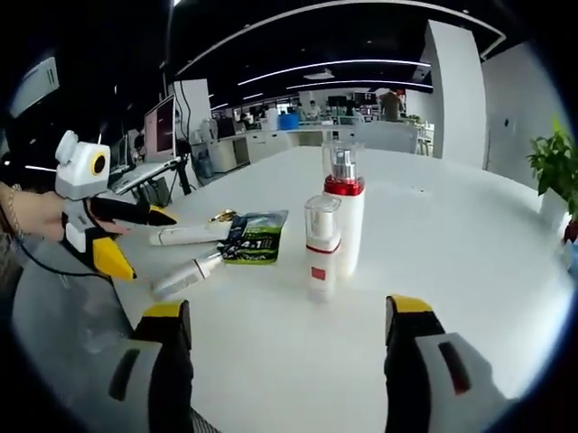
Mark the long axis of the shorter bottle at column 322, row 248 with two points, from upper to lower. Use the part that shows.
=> column 322, row 196 and column 321, row 300
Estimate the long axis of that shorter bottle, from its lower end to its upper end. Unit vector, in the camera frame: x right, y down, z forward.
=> (-0.08, -0.92, -0.39)
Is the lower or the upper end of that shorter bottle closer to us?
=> upper
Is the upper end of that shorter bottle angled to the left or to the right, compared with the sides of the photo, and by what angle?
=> 0°
